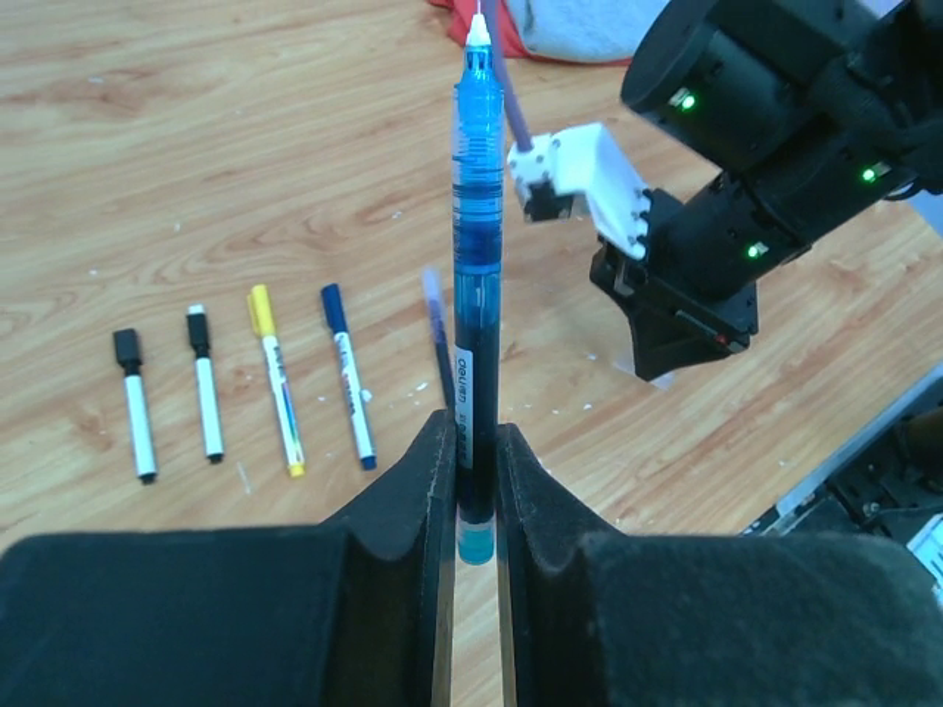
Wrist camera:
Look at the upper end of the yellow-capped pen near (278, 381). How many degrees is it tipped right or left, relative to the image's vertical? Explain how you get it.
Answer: Ends: upper (256, 285); lower (300, 476)
Result: 13° left
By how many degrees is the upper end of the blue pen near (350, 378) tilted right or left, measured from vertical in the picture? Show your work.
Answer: Ends: upper (329, 285); lower (370, 469)
Result: 13° left
